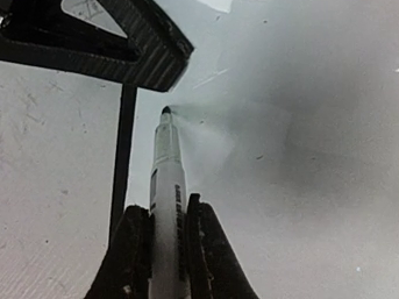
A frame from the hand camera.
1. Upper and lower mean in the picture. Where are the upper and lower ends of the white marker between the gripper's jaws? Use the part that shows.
(x=166, y=107) and (x=169, y=298)
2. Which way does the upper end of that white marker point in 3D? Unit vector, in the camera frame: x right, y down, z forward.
x=-0.08, y=-0.49, z=0.87
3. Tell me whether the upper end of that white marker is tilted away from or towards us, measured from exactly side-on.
Away.
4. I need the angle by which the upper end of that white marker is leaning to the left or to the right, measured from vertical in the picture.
1° left.
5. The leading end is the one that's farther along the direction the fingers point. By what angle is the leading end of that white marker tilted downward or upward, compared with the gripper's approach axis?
15° down.
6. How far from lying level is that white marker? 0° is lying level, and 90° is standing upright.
40°.
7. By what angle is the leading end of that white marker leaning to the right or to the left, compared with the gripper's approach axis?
0°.
